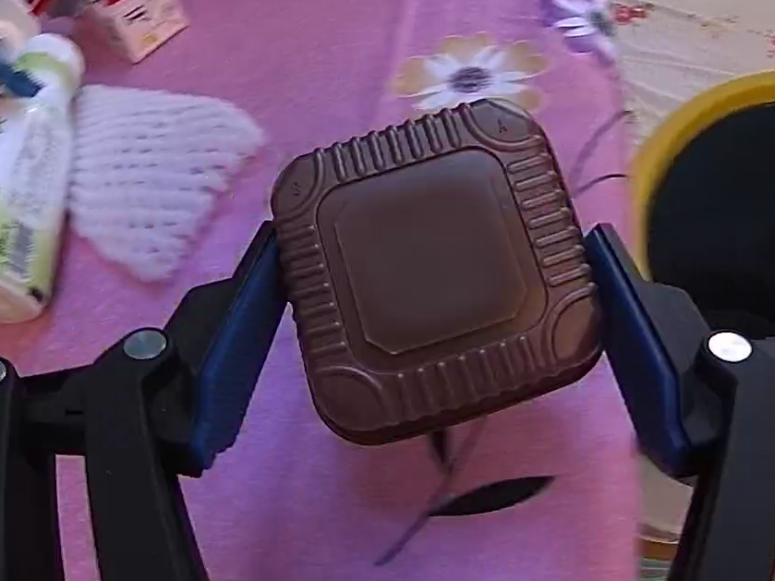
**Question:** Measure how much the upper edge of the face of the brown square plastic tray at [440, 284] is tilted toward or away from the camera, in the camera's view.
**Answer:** 10 degrees away from the camera

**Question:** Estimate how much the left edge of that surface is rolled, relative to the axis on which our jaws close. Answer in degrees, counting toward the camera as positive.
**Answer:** -3

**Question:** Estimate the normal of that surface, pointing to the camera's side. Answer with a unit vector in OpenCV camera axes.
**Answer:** (-0.13, -0.17, -0.98)

